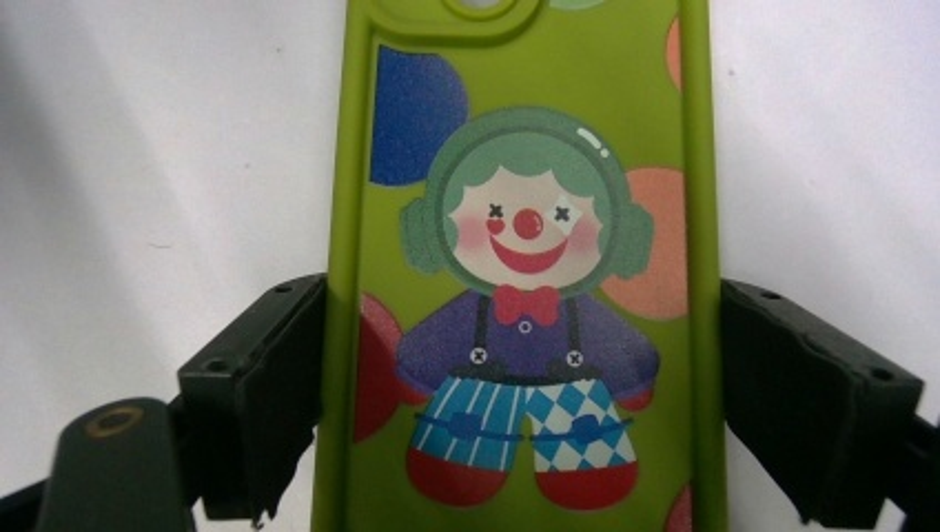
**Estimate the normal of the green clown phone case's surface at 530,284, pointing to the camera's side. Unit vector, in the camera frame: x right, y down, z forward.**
x=-0.01, y=-0.14, z=-0.99

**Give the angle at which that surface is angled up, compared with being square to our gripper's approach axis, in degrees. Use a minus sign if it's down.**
26

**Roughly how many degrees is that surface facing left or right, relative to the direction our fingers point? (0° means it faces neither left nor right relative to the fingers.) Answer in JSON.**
{"direction": "left", "degrees": 1}

